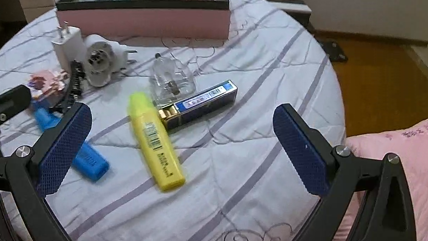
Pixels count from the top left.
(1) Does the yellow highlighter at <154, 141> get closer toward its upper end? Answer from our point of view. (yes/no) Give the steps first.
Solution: Ends: upper <135, 92>; lower <176, 189>
Axis, lower to upper (right, down, forward): x=-0.49, y=-0.74, z=0.46
Result: No
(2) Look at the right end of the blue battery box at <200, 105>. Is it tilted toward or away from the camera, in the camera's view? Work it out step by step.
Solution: Ends: right <237, 87>; left <162, 122>
Axis, left to right (right, down, forward): x=0.84, y=-0.42, z=0.34
Result: Away from the camera
